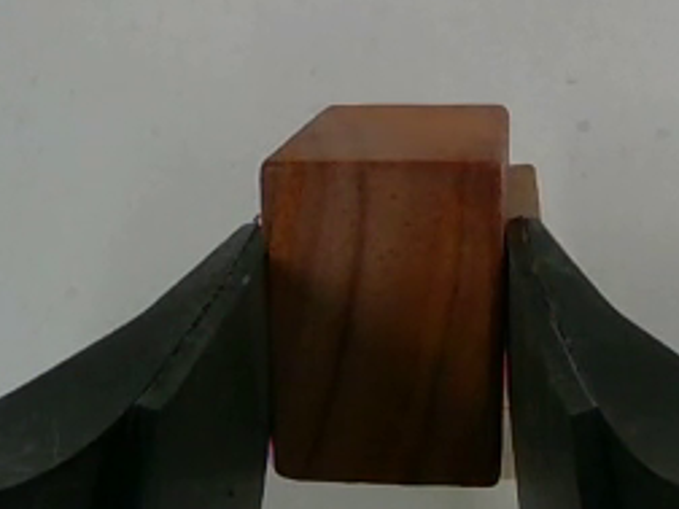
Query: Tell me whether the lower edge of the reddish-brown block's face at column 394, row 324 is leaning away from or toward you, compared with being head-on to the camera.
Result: Away
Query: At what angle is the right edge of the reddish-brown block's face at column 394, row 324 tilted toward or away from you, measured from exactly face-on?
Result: 6° toward
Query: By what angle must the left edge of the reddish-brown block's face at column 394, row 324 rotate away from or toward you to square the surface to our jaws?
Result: Turn it 4° toward me
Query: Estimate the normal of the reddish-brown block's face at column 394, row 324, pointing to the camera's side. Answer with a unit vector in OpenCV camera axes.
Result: [-0.15, 0.28, -0.95]
